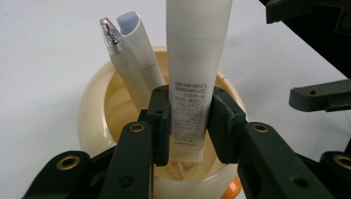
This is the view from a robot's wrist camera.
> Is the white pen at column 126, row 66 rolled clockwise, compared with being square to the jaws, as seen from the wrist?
no
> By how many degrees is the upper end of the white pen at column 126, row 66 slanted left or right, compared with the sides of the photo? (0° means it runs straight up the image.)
left by 26°
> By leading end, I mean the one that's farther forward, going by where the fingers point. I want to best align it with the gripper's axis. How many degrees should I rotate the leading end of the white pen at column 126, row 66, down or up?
turn it up by 67°
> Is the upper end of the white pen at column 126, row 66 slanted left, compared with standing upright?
yes
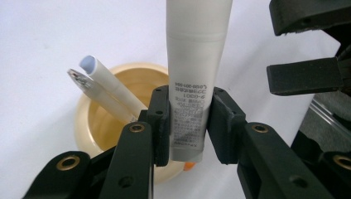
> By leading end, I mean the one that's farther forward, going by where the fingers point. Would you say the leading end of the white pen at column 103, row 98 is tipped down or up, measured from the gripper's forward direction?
down
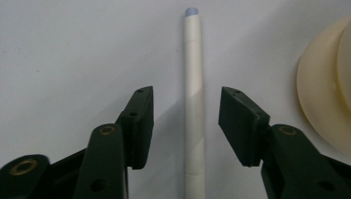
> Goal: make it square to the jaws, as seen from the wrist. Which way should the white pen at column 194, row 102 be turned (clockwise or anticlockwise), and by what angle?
0°
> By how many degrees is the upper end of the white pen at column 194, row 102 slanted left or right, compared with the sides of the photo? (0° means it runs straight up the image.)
left by 1°
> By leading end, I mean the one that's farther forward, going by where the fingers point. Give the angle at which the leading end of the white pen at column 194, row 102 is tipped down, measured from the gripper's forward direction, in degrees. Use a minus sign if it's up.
-65
